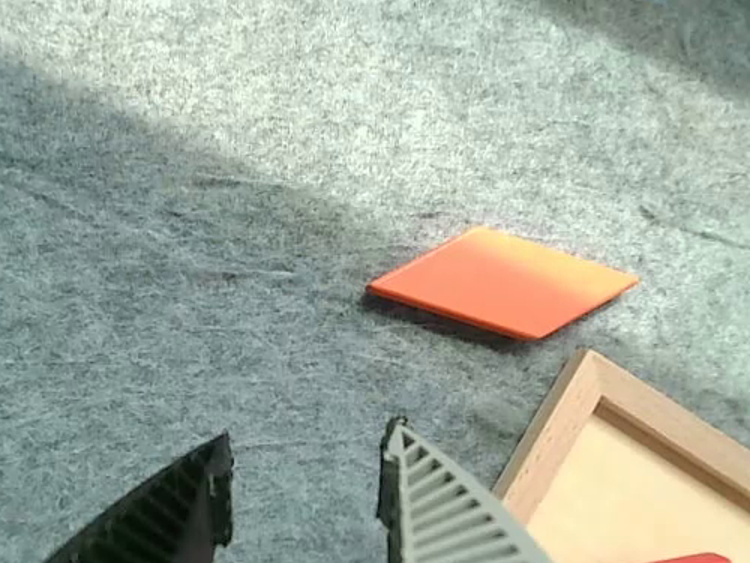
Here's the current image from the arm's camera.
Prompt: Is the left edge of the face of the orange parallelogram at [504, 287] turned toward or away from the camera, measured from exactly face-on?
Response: toward

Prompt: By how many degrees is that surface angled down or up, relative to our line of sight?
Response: 10 degrees up

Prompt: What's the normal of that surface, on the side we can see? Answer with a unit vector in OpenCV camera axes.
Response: (0.23, -0.17, -0.96)

